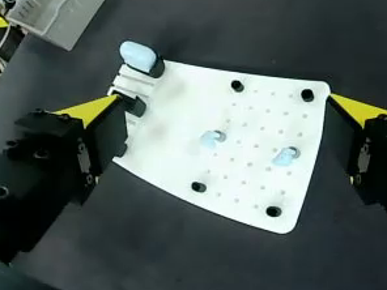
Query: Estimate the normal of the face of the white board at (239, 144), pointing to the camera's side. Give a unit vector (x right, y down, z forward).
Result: (-0.47, -0.25, -0.84)
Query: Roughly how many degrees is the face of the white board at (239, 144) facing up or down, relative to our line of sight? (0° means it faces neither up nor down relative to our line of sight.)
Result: 15 deg up
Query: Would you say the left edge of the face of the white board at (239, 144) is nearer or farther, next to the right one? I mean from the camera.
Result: Farther
